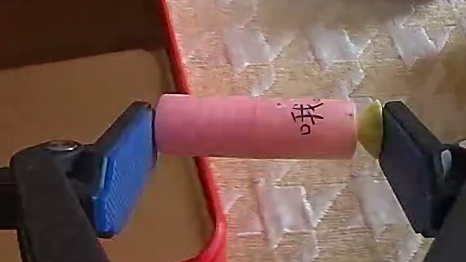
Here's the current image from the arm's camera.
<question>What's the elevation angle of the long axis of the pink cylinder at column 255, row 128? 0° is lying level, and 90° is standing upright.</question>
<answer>1 degree</answer>
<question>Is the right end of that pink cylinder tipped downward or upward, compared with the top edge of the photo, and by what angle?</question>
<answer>downward by 3 degrees</answer>
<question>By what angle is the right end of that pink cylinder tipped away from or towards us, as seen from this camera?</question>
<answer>0 degrees</answer>
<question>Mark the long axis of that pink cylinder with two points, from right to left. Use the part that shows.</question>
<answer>column 357, row 131 and column 154, row 121</answer>
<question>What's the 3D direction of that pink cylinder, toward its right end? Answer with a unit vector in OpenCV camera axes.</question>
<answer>(1.00, 0.05, -0.03)</answer>
